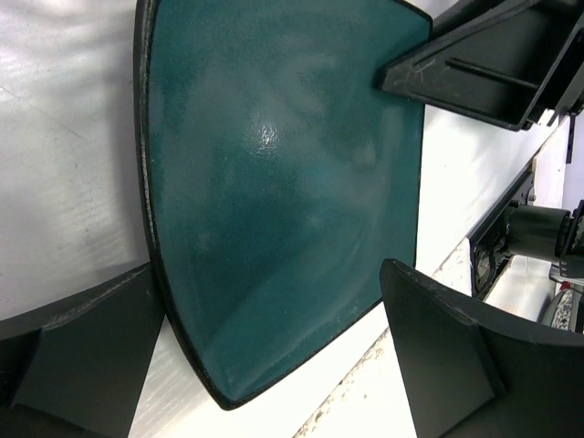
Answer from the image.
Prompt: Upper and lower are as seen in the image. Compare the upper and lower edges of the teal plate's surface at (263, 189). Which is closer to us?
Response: The upper edge

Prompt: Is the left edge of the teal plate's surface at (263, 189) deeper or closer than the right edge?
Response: Closer

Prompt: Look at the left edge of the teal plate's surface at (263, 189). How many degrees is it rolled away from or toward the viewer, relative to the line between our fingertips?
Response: 42 deg toward the viewer

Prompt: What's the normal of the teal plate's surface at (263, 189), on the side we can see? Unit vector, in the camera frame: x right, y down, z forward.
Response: [0.68, 0.18, -0.71]

